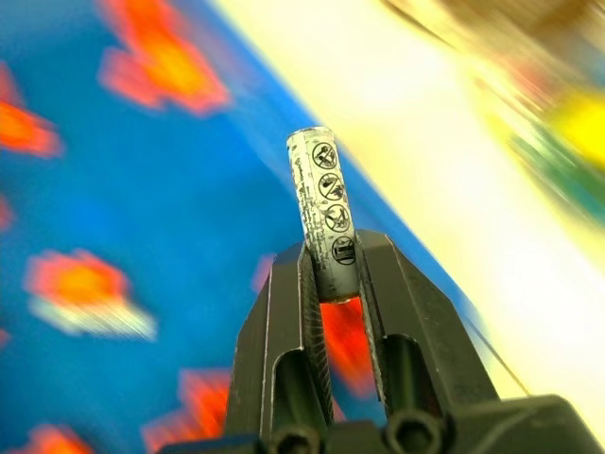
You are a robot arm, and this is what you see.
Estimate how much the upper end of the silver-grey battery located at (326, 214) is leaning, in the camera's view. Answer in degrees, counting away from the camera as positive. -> 14
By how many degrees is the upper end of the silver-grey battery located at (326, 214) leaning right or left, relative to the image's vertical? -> 10 degrees left.
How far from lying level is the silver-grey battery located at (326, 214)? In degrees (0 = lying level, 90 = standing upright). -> 7 degrees.
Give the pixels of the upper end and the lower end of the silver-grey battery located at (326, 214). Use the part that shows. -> (311, 127) and (341, 301)
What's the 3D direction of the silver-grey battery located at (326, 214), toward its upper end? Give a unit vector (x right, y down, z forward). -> [-0.15, -0.97, 0.21]
